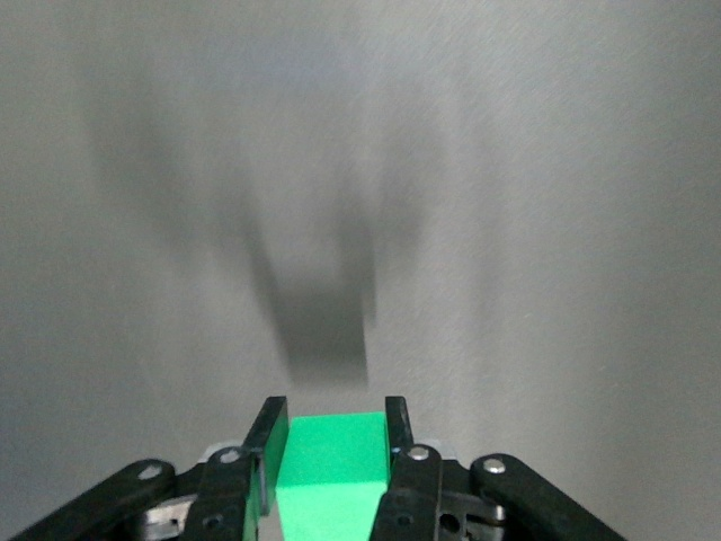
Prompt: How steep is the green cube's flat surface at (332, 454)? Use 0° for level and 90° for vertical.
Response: 80°

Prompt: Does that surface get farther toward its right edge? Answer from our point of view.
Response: no

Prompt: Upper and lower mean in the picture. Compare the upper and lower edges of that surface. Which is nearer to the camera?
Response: the lower edge

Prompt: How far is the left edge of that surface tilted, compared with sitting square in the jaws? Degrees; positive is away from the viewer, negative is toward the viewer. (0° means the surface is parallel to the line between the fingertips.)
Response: 3

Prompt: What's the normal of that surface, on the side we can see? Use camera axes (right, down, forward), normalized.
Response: (-0.08, -0.90, -0.42)

